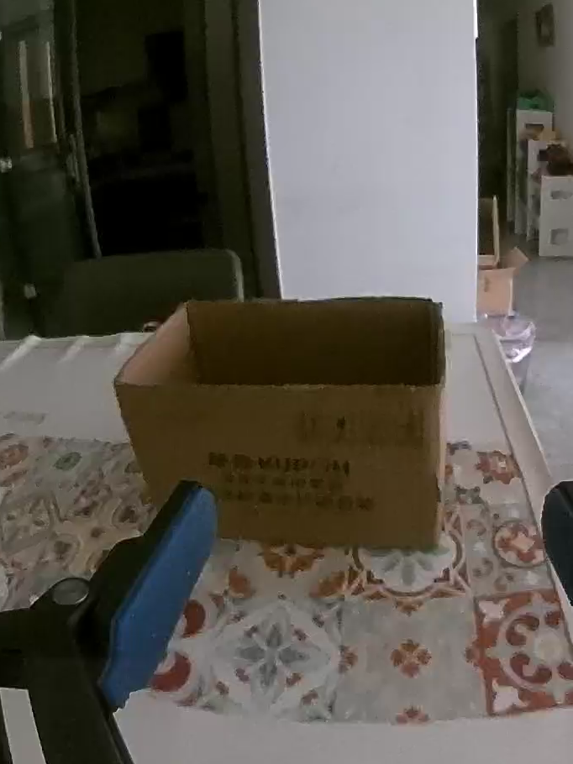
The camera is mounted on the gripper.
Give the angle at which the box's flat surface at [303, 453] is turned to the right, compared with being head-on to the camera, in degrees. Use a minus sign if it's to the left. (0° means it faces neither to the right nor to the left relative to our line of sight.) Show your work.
Normal (right, down, forward): [-0.24, 0.52, -0.82]
Result: -15
